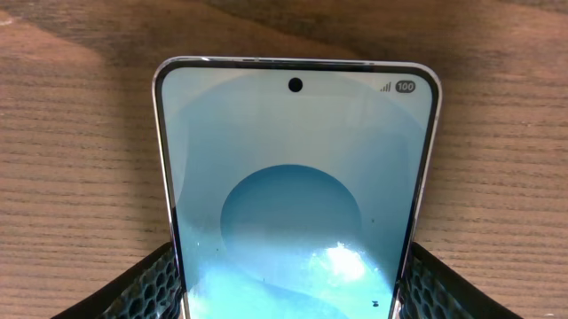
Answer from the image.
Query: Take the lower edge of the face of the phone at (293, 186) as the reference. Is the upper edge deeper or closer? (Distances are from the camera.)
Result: Closer
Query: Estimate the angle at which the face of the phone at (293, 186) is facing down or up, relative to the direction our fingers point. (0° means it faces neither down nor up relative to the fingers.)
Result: Up by 6 degrees
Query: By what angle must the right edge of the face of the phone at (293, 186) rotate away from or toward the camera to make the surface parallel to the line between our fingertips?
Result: Turn it away from the camera by 1 degree
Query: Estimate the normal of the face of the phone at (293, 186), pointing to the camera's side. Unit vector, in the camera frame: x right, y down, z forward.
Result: [-0.03, 0.35, -0.94]
